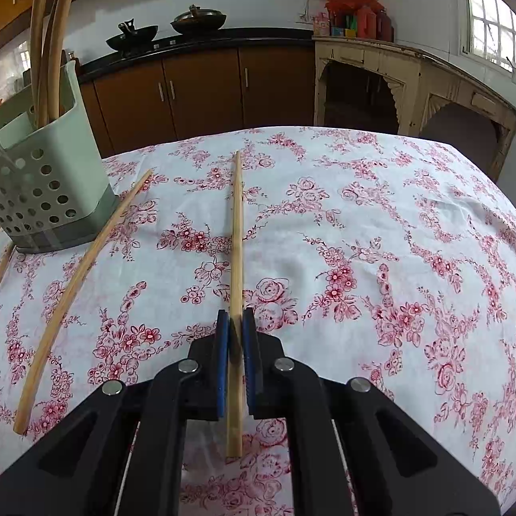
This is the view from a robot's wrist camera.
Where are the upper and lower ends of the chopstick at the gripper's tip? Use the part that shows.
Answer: (238, 151) and (234, 457)
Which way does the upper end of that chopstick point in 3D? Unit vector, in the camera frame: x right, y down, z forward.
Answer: x=-0.05, y=-0.76, z=0.65
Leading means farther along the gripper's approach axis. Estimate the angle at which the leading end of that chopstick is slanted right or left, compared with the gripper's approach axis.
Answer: Right by 1 deg.
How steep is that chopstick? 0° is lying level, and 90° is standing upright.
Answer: 1 deg.
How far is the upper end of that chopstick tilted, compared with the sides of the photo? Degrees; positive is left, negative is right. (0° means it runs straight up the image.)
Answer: -1
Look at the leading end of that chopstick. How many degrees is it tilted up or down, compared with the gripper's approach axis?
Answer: Up by 34 deg.
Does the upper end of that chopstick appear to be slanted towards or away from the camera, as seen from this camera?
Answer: Away.
